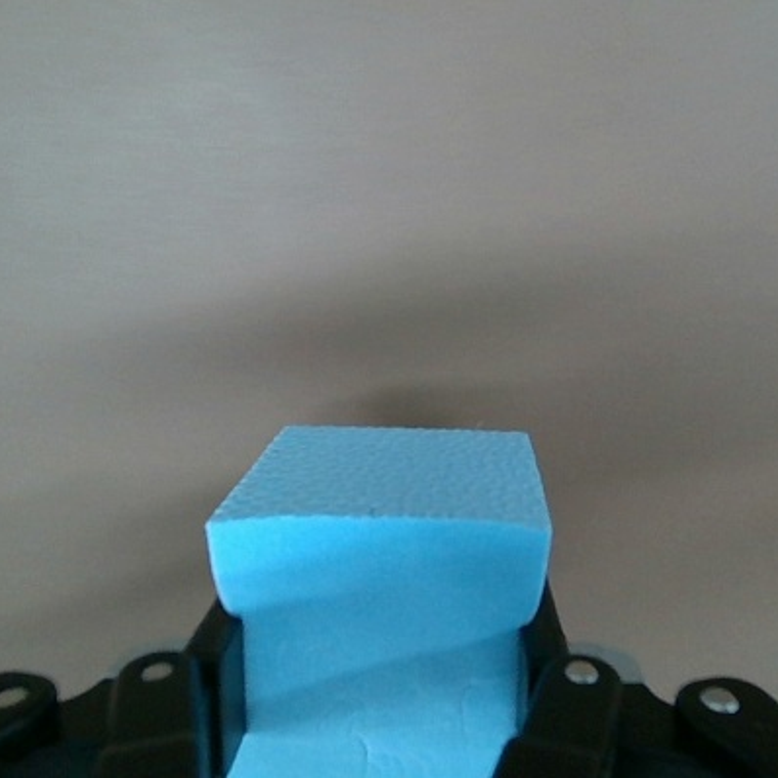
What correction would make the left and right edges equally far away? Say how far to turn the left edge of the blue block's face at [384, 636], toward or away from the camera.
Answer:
turn it toward the camera by 6°
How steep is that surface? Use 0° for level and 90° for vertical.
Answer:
11°
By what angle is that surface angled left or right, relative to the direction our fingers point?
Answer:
left by 1°
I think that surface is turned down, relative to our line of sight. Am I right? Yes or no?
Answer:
yes
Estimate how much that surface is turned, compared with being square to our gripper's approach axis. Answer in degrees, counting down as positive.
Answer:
4
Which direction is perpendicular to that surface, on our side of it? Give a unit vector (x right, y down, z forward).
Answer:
(-0.09, 0.25, -0.96)
